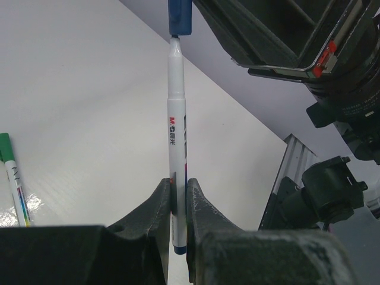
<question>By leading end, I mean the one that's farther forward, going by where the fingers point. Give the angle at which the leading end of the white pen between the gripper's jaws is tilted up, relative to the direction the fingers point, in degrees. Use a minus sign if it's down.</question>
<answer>57</answer>
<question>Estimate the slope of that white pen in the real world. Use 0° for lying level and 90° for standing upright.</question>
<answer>47 degrees</answer>
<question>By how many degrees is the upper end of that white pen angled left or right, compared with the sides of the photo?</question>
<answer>1 degree left</answer>
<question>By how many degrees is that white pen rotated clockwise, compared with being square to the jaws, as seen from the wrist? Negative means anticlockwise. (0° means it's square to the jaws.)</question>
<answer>-1</answer>
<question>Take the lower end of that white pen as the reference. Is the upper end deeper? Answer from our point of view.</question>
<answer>nope</answer>
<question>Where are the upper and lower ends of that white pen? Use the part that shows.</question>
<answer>(175, 36) and (180, 254)</answer>
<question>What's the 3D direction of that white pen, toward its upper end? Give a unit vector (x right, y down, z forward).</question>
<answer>x=-0.01, y=-0.97, z=-0.25</answer>
